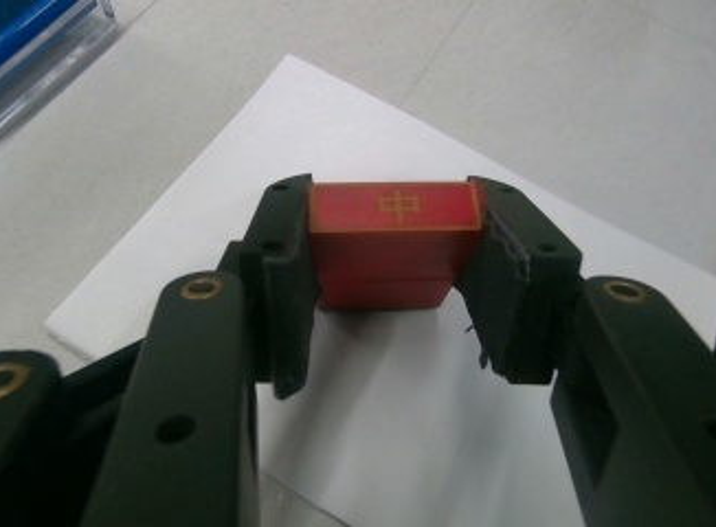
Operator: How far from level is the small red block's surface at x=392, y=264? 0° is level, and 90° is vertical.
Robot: 88°.
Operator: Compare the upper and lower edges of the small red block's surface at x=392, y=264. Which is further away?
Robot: The lower edge.
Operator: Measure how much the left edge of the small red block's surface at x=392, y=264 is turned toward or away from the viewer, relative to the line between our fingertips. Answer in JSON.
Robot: {"direction": "toward", "degrees": 3}
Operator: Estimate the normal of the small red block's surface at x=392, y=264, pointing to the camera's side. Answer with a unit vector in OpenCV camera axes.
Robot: [0.05, 0.90, -0.43]
